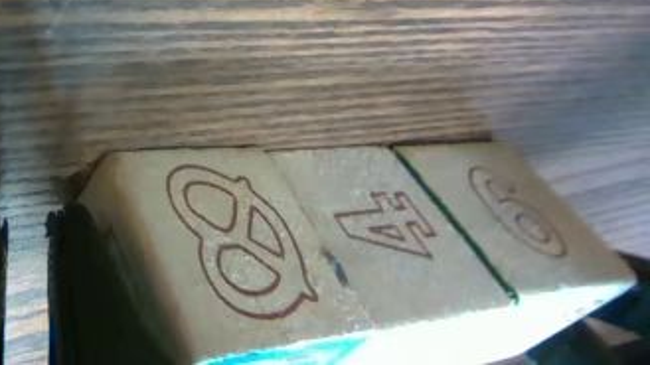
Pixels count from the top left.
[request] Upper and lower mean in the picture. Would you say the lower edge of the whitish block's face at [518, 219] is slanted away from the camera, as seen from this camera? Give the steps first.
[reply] Normal (right, down, forward): x=0.52, y=-0.60, z=-0.61
Result: no
